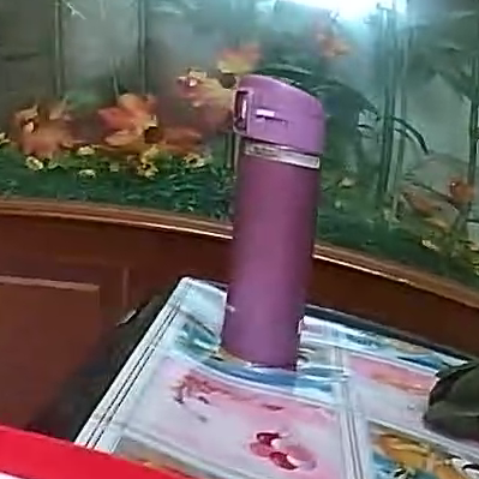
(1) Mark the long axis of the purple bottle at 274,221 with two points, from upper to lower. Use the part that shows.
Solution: 281,79 and 258,365
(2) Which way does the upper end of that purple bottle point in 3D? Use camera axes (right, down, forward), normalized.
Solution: (0.12, -0.98, -0.17)
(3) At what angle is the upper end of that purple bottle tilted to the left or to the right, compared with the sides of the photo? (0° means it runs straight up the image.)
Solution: 5° right
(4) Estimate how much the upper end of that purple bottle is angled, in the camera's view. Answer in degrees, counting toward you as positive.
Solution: 8
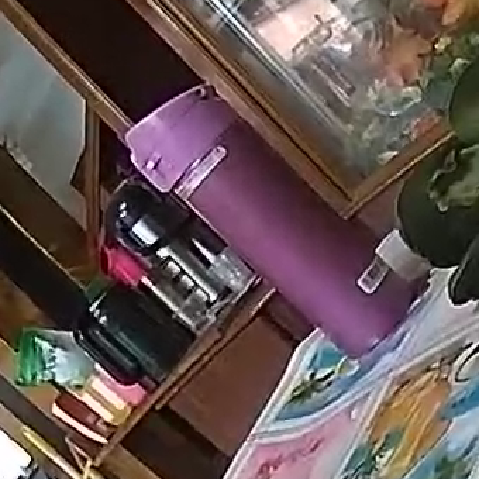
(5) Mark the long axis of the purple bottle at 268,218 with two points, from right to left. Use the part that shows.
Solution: 390,332 and 149,106
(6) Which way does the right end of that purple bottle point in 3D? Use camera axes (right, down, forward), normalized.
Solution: (0.74, 0.67, 0.04)
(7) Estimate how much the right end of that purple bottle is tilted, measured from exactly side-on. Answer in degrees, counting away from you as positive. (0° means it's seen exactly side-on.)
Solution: 3
